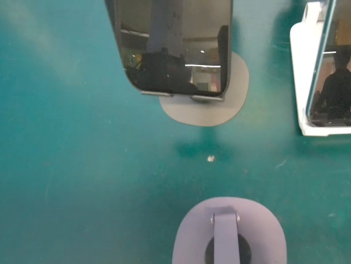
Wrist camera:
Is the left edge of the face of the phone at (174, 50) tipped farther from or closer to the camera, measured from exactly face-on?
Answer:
farther
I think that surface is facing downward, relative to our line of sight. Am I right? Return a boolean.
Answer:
true
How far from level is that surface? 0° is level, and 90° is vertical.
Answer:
63 degrees
